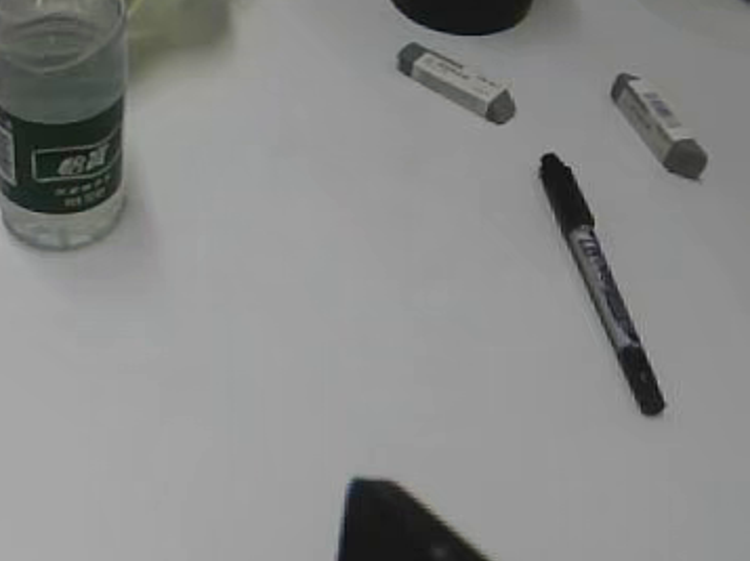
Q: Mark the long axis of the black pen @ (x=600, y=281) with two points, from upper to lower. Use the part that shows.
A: (x=547, y=154) and (x=655, y=414)
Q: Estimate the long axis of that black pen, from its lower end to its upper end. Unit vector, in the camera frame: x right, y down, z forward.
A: (-0.17, -0.78, 0.61)
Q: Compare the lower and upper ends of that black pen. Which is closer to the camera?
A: Lower
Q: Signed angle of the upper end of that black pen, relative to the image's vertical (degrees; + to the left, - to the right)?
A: 22
